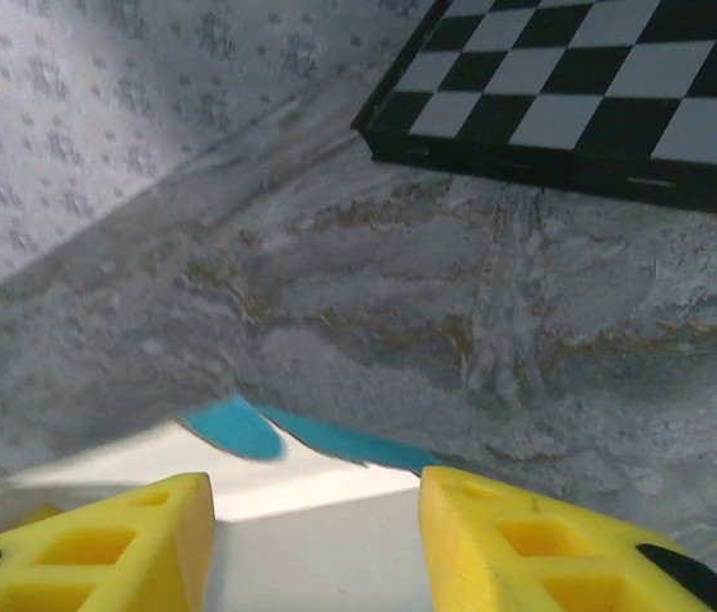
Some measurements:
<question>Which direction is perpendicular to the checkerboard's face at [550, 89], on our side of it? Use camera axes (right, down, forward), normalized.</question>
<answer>(-0.46, -0.46, -0.76)</answer>
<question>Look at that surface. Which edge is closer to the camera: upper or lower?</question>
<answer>lower</answer>
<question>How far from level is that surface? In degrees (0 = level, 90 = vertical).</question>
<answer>1°</answer>
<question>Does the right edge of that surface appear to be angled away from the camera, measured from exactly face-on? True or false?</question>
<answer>false</answer>
